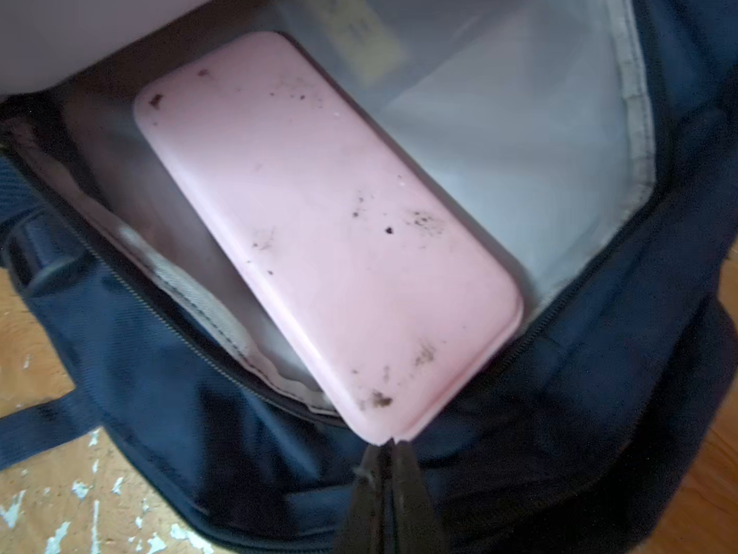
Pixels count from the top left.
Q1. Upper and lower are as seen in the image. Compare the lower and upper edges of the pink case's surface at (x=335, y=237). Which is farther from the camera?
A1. upper

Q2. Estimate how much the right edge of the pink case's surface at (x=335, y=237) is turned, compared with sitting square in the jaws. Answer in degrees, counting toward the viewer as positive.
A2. -1

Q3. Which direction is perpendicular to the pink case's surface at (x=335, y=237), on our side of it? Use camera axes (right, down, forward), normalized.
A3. x=-0.02, y=-0.27, z=-0.96

